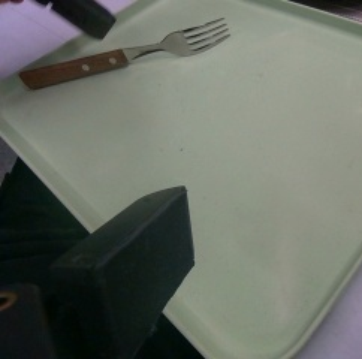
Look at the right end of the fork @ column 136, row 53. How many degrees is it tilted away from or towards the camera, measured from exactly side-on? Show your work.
Ends: right column 228, row 30; left column 23, row 81
Axis, left to right (right, down, forward): x=0.92, y=-0.31, z=-0.22
Result: 13 deg towards the camera
